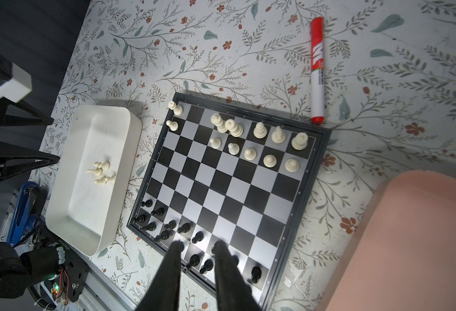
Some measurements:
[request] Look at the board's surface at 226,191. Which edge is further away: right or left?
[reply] left
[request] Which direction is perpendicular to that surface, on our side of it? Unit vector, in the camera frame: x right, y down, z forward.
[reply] (-0.26, -0.16, -0.95)
